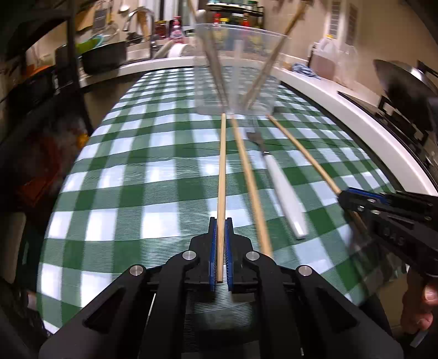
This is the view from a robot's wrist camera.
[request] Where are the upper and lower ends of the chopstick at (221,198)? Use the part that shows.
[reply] (223,113) and (219,282)
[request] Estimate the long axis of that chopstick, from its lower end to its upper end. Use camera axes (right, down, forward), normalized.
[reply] (0.03, -0.70, 0.71)
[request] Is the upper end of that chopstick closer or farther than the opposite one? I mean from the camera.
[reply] Farther
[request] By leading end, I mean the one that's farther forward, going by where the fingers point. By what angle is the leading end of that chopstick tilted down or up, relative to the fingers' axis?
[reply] Up by 29°
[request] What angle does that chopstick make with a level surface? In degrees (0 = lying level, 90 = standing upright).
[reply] 2°
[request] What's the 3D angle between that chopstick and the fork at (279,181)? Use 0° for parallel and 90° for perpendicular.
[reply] 8°
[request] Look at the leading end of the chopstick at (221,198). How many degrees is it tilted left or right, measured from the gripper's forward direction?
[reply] Right by 2°
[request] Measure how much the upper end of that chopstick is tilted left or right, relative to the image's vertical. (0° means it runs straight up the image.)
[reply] Right by 1°
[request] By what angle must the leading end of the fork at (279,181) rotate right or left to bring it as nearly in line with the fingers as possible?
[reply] Turn it right by 7°
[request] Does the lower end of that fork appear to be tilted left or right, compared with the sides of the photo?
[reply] Right
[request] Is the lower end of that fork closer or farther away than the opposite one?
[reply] Closer
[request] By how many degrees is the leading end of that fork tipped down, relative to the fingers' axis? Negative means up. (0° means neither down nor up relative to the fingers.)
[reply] -29
